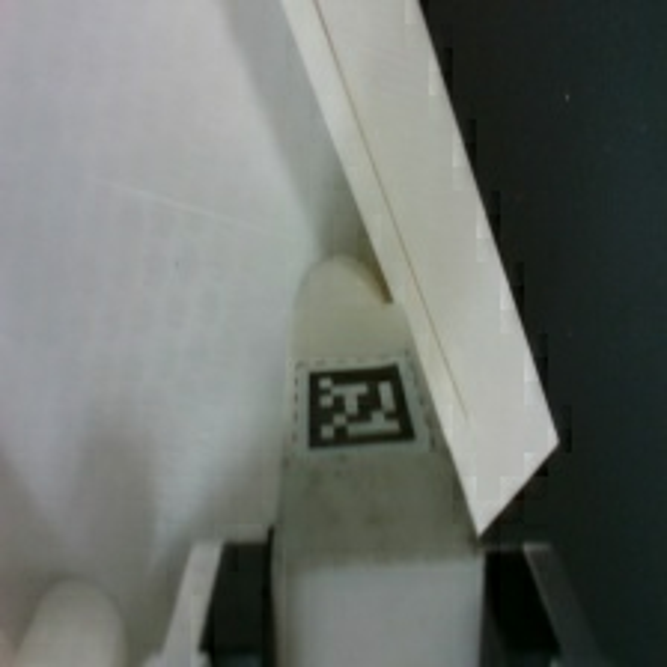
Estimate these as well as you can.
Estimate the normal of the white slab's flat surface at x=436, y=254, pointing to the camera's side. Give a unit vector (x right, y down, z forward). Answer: (0.04, 0.34, -0.94)
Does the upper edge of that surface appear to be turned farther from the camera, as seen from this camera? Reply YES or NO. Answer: NO
